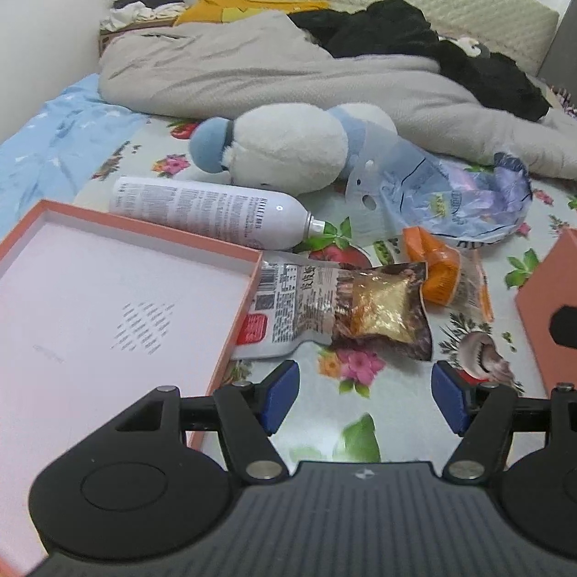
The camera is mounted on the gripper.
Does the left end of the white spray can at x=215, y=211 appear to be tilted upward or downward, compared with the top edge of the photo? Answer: Up.
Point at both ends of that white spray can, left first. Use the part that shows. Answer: x=110, y=193 and x=322, y=233
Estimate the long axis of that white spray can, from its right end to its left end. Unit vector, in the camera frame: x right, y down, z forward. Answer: x=-0.98, y=-0.20, z=0.01
